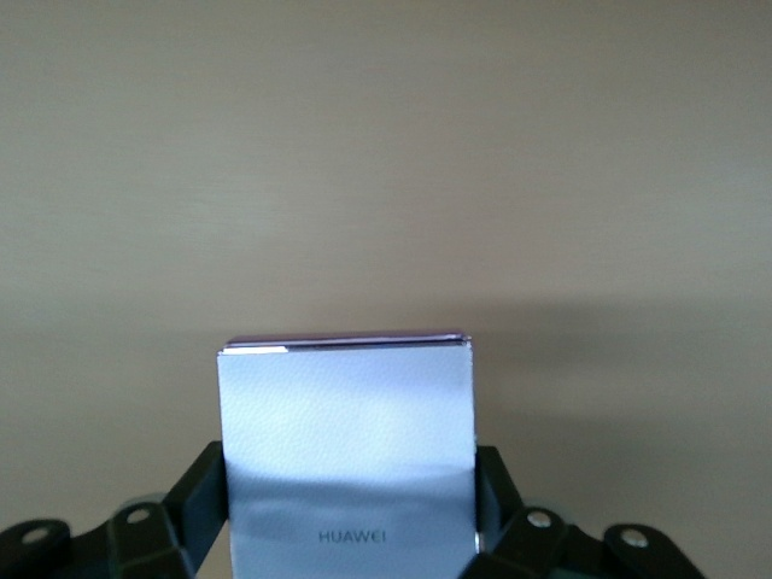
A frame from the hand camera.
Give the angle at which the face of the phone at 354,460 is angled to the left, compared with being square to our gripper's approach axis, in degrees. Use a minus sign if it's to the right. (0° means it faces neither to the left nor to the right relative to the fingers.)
1
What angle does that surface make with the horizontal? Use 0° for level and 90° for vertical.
2 degrees
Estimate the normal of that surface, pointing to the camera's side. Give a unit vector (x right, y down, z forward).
[-0.02, 0.02, -1.00]
